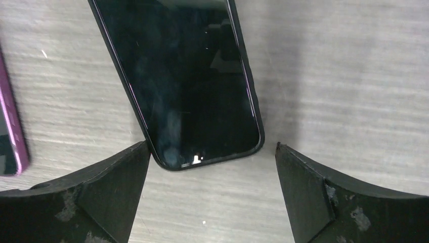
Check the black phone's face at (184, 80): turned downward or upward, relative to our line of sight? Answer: down
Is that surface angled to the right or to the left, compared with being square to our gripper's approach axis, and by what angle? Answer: left by 1°
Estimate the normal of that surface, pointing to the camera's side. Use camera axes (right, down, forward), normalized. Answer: (-0.03, 0.33, -0.94)
